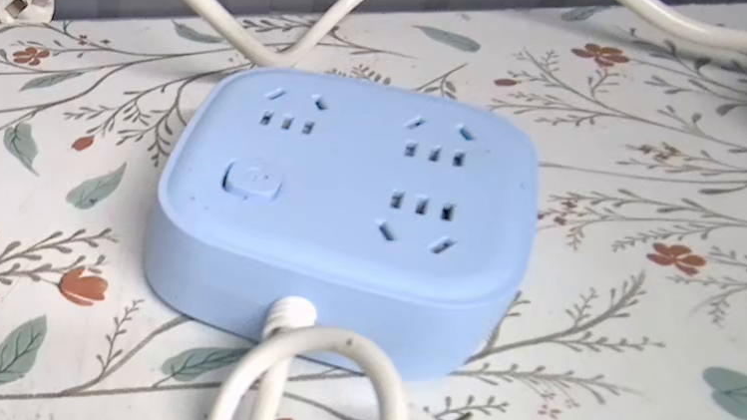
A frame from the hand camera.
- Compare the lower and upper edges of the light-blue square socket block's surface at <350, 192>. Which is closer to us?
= Lower.
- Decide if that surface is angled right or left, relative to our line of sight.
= Right.
